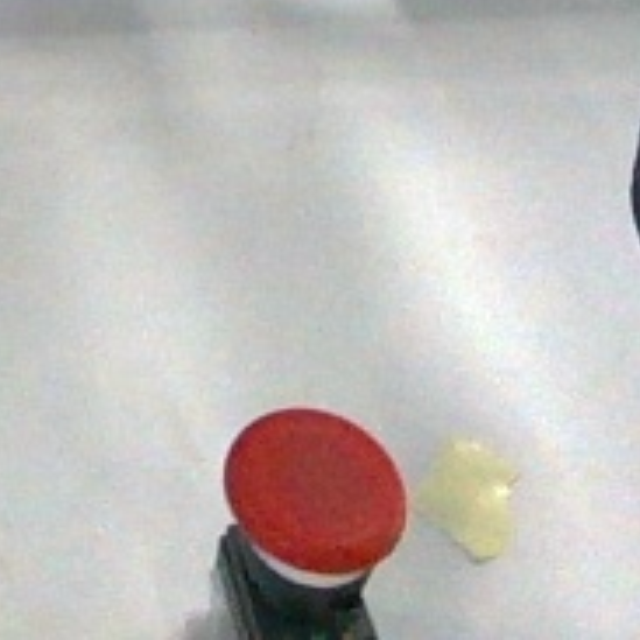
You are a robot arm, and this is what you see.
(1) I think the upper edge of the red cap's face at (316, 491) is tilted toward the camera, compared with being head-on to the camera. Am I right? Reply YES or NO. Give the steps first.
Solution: Normal (right, down, forward): [0.08, -0.62, -0.78]
Result: NO
